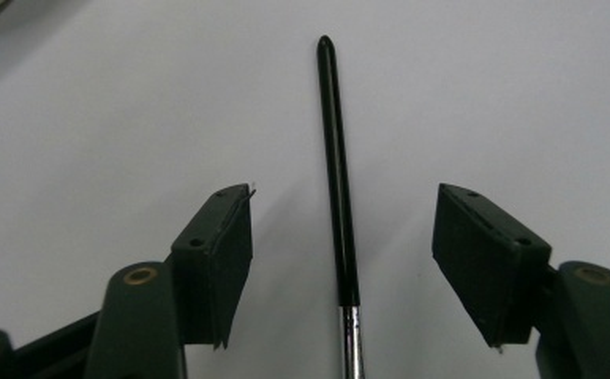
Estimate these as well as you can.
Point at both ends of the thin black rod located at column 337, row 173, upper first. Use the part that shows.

column 324, row 36 and column 349, row 306

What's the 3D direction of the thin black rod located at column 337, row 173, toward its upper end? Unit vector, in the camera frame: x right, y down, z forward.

[-0.08, -0.98, 0.16]

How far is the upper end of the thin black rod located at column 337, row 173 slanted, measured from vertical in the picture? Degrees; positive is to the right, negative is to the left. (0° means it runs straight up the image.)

-5

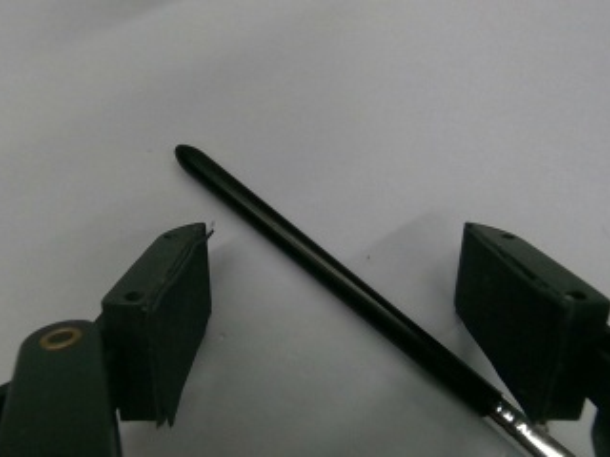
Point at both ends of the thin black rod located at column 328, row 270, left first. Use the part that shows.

column 178, row 146 and column 496, row 409

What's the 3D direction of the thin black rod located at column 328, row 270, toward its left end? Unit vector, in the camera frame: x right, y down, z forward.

[-0.76, -0.62, 0.17]

